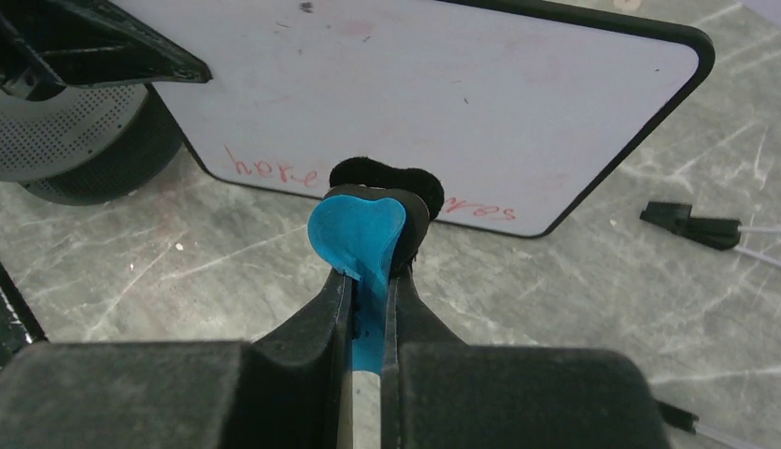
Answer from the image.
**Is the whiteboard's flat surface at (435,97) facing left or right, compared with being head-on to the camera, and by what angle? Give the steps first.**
Normal (right, down, forward): x=-0.19, y=0.88, z=-0.43
Result: Left by 11 deg

